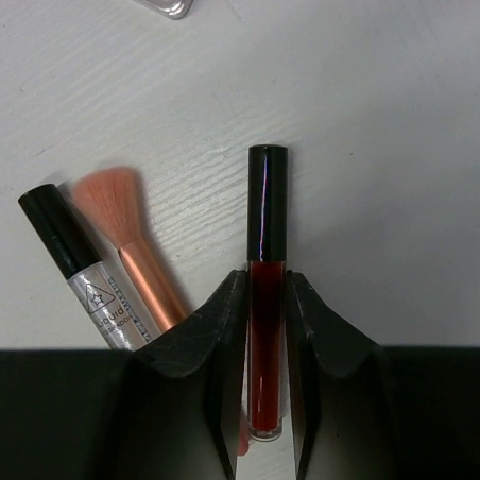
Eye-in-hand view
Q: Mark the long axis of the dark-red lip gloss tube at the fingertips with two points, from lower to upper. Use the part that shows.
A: 263,440 and 269,145
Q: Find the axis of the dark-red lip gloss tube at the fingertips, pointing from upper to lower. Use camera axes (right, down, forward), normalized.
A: (-0.01, 0.99, 0.15)
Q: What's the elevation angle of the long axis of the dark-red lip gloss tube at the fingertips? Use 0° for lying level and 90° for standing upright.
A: 0 degrees
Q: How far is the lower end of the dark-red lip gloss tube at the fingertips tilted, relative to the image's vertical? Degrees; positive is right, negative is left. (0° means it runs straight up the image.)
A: -1
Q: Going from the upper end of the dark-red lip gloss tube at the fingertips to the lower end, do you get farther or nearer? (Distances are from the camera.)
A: farther
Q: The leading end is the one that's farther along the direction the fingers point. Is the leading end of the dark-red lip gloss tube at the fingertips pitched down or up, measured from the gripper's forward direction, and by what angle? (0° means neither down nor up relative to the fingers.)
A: 47 degrees up
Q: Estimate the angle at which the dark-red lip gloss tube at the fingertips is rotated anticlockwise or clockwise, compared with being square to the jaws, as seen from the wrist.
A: 2 degrees clockwise
